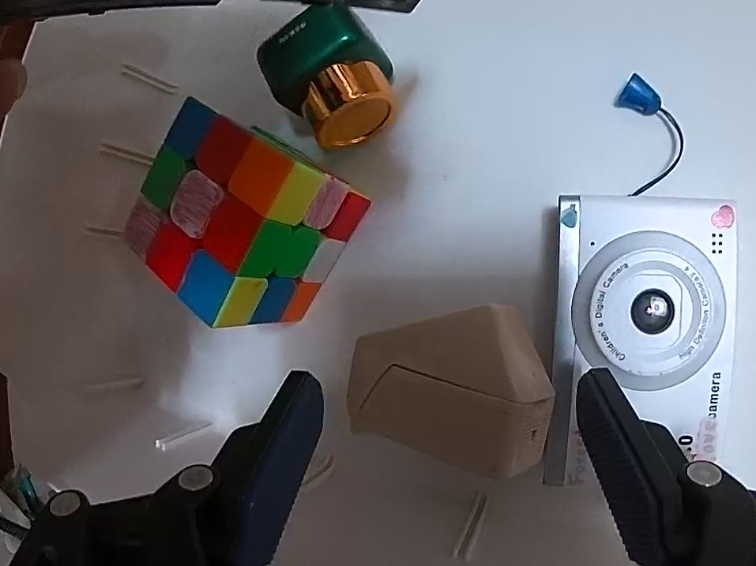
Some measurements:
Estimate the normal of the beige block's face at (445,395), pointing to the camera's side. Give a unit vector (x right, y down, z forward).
x=-0.43, y=-0.07, z=-0.90
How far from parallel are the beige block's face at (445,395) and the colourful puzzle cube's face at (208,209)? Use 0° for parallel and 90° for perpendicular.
5 degrees
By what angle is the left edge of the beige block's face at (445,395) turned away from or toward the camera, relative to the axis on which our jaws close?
Away by 17 degrees
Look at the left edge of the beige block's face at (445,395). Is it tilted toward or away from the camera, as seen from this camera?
Away
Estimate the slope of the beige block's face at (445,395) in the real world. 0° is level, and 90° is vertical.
5 degrees
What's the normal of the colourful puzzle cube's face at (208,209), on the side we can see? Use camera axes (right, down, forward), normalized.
x=-0.37, y=-0.02, z=-0.93
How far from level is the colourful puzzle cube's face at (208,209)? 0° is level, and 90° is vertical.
0 degrees
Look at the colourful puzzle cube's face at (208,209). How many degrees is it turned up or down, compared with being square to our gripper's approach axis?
Up by 20 degrees
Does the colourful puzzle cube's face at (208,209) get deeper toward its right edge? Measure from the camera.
No
